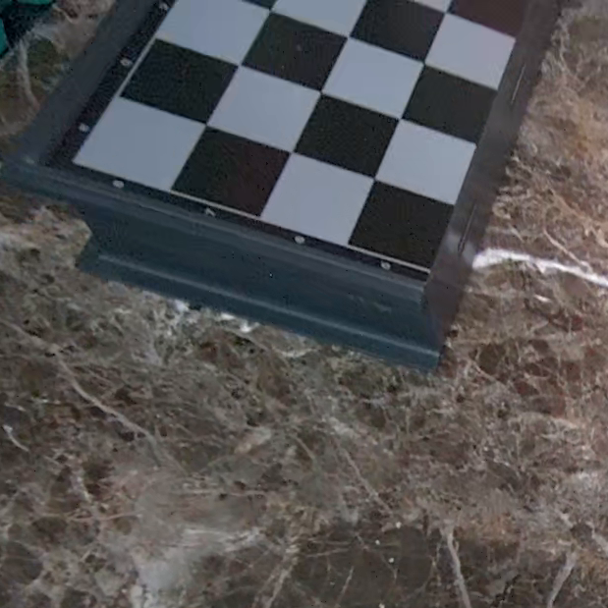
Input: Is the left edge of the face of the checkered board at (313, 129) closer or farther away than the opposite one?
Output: farther away
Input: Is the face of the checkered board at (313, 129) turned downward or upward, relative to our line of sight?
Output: up
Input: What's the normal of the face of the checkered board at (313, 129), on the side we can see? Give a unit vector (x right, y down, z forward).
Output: x=-0.23, y=-0.59, z=-0.77
